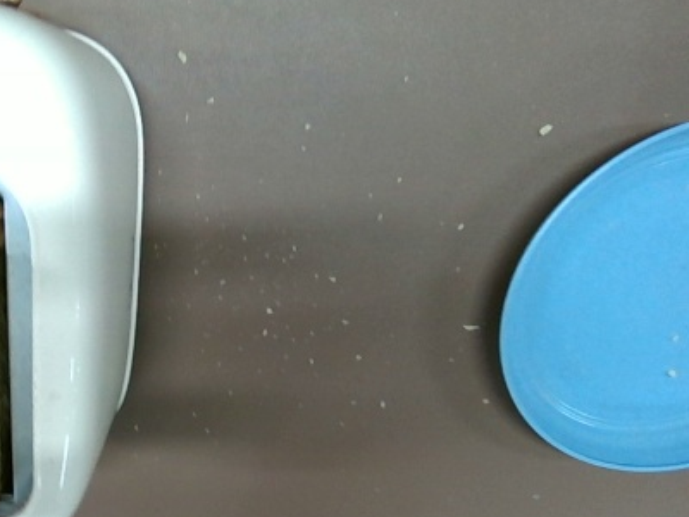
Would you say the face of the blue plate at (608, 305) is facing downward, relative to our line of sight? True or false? true
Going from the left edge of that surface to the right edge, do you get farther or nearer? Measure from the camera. farther
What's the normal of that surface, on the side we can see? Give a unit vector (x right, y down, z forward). [0.21, 0.19, -0.96]
